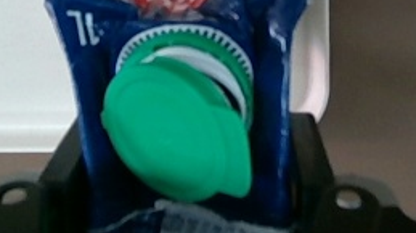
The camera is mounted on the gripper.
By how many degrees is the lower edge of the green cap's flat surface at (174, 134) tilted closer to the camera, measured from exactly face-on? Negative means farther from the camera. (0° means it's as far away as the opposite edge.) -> -36
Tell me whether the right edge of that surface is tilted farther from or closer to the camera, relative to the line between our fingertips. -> closer
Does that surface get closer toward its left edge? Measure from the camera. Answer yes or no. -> no
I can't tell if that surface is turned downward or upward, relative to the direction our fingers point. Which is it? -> down
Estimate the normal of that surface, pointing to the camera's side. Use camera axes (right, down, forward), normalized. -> (-0.28, 0.53, -0.80)
